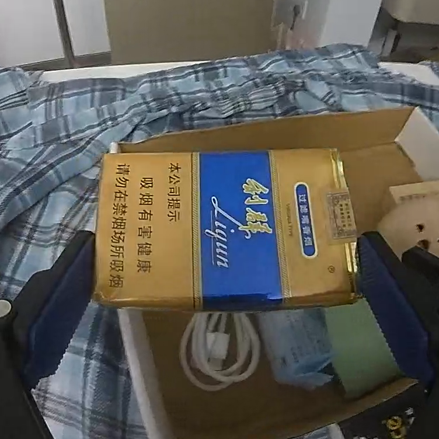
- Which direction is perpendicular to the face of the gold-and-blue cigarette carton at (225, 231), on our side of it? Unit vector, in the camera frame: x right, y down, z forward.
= x=0.04, y=-0.35, z=-0.94
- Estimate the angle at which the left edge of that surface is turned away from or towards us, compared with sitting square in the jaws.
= towards us by 3 deg
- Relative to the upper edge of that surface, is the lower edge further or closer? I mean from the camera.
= closer
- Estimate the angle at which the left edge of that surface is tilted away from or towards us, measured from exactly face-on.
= towards us by 3 deg
